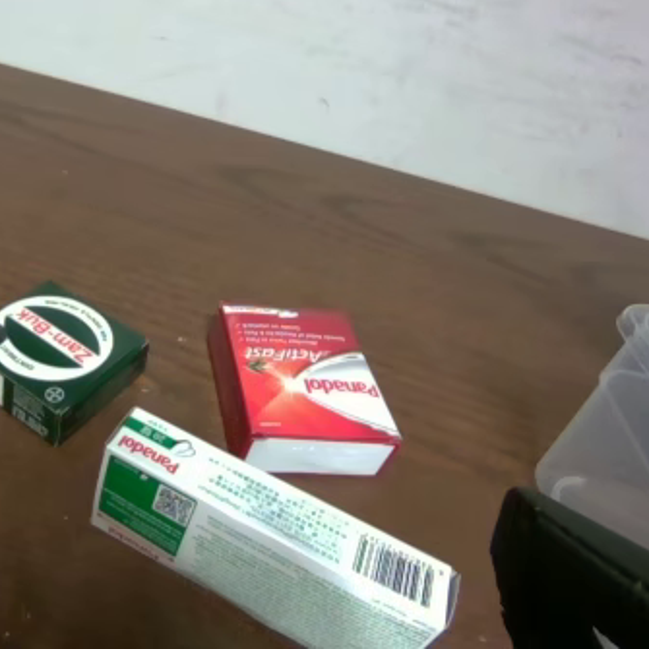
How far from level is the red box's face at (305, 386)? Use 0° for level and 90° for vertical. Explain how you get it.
Normal (right, down, forward): [0.32, -0.74, -0.60]
Up: [0.32, -0.75, -0.58]
Result: 1 deg
